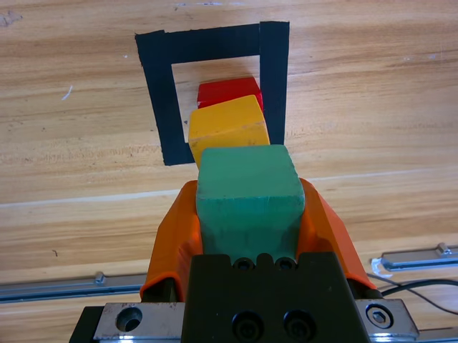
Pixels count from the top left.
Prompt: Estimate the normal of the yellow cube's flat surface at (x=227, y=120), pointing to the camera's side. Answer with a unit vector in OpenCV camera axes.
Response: (-0.23, -0.75, -0.63)

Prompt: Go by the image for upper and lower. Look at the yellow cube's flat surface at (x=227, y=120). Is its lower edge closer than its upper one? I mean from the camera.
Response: yes

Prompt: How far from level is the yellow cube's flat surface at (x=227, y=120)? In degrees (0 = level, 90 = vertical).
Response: 84 degrees

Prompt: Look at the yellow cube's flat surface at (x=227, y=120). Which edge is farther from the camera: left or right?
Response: the left edge

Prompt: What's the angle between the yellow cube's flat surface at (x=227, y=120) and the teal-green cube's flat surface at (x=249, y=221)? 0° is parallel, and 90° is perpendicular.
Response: 80 degrees

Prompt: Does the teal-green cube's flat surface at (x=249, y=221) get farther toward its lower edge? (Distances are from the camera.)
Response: yes

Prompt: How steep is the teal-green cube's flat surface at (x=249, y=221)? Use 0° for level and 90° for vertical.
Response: 5 degrees

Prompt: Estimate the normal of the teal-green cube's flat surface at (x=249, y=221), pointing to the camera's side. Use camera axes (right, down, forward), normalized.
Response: (0.00, 0.49, -0.87)

